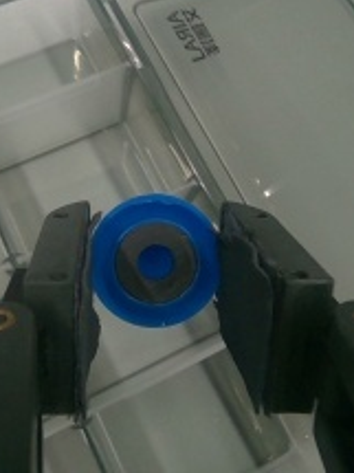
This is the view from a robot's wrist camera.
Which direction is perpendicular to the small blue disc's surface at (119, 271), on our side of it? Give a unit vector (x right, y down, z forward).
[0.08, 0.16, -0.98]
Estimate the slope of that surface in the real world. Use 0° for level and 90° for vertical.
24 degrees
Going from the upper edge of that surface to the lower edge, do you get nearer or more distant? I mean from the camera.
more distant
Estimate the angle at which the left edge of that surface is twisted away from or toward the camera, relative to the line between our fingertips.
away from the camera by 3 degrees
